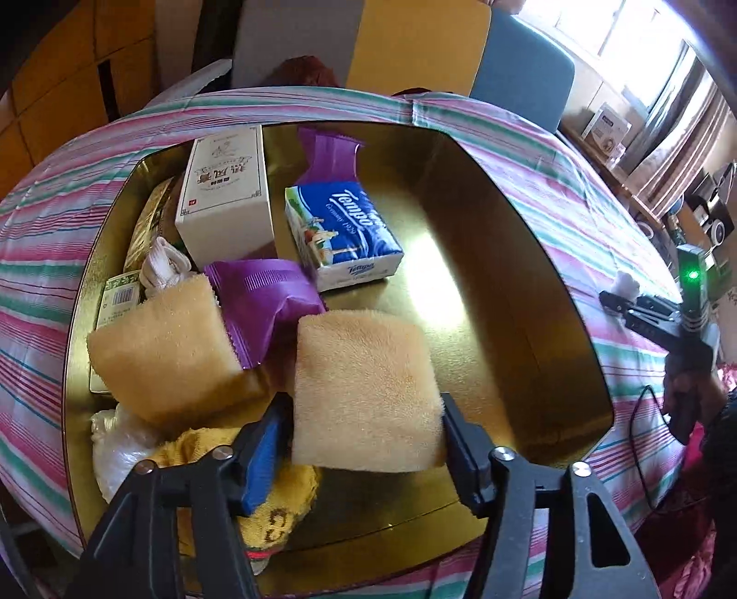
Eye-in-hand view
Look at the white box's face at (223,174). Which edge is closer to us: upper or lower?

The lower edge.

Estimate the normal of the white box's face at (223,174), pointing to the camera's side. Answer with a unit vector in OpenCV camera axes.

(0.14, -0.48, -0.87)

